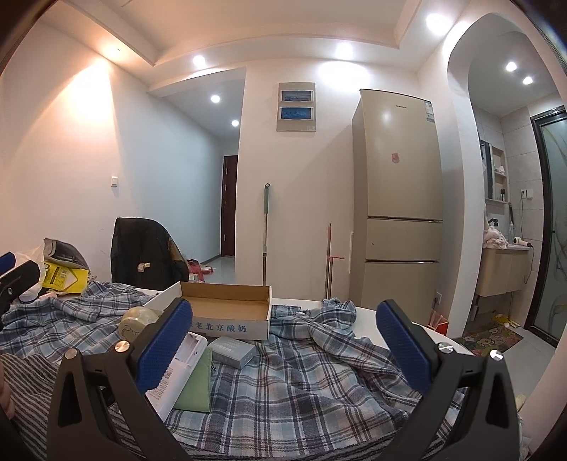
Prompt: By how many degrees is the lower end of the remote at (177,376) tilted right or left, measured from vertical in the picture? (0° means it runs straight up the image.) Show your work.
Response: Ends: lower (154,415); upper (201,336)
Result: 31 degrees left

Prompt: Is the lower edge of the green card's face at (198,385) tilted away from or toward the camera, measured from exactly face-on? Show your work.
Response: Normal (right, down, forward): [0.18, -0.92, -0.34]
Result: toward the camera

